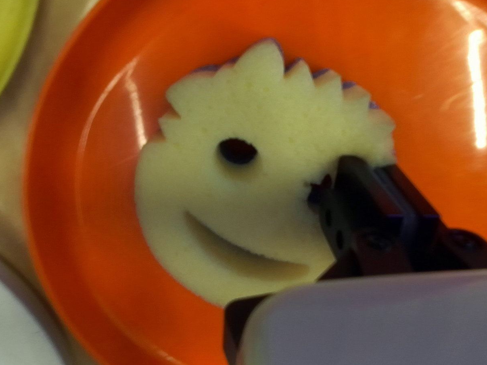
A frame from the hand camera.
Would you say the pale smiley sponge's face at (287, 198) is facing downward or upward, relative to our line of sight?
down

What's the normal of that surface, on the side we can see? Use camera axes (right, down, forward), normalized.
x=-0.11, y=0.37, z=-0.92

